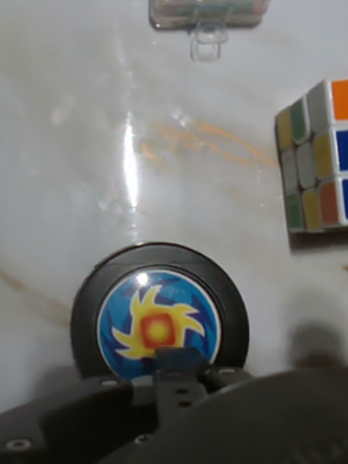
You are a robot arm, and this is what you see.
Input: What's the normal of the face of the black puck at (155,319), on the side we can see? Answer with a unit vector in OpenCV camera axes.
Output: (0.15, -0.06, -0.99)
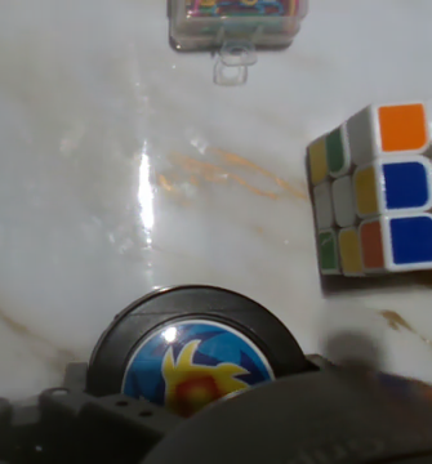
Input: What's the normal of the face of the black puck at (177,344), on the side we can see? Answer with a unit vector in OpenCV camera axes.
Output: (0.11, -0.26, -0.96)
